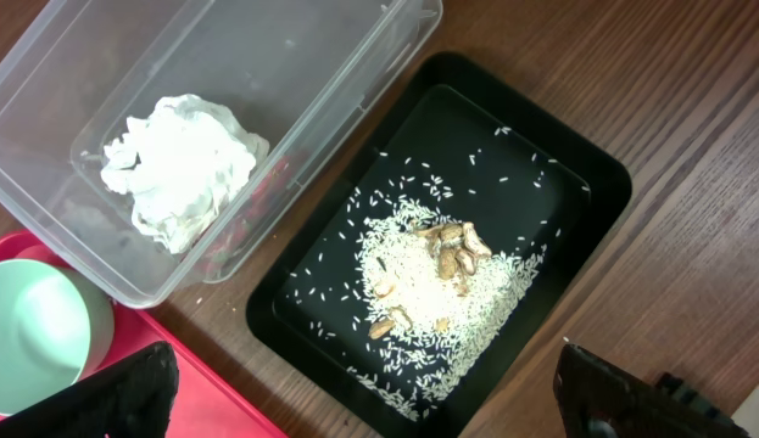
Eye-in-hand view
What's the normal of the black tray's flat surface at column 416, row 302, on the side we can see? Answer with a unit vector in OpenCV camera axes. x=-0.03, y=-0.06, z=-1.00
